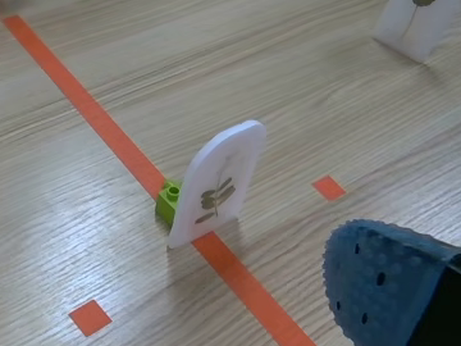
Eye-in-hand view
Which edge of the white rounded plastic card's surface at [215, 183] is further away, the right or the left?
the right edge
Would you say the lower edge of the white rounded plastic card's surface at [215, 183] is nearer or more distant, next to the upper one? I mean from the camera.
more distant
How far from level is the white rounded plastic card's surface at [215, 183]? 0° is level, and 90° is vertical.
87°
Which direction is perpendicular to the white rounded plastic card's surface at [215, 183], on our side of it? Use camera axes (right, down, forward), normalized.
[0.65, 0.63, -0.43]
